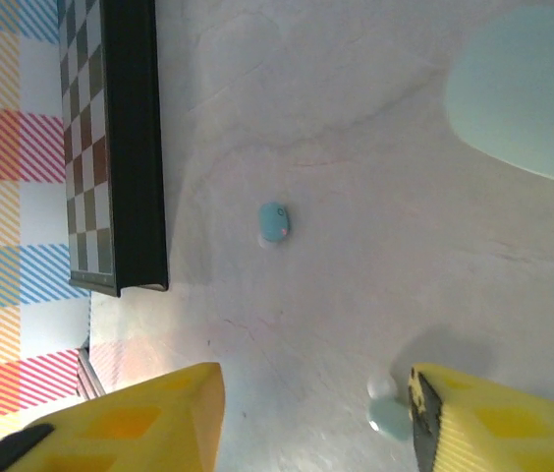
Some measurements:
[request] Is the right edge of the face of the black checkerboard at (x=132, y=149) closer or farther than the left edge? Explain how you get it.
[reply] Normal (right, down, forward): [0.48, -0.04, -0.88]
Result: Farther
